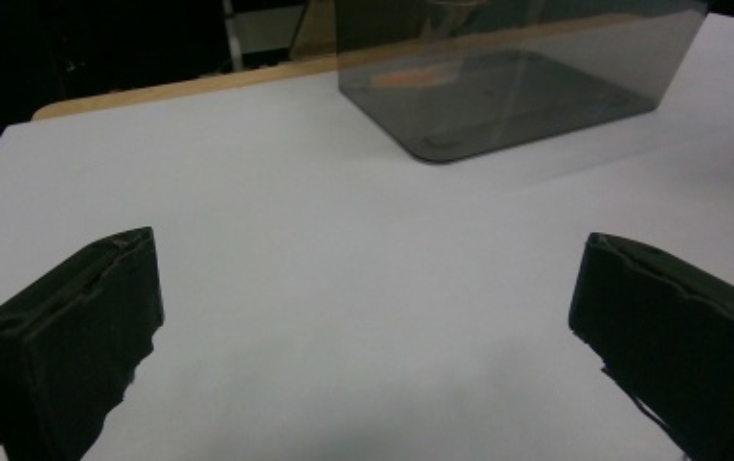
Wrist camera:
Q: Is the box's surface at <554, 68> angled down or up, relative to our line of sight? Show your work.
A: Normal (right, down, forward): (0.42, 0.59, -0.69)
Result: Down.
